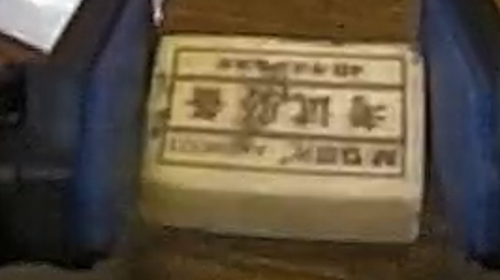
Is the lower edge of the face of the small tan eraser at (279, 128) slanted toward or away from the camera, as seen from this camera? toward
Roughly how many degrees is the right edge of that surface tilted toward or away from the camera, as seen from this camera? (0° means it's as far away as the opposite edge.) 1 degree toward
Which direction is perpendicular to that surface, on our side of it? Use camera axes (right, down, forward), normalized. (-0.02, -0.68, -0.73)
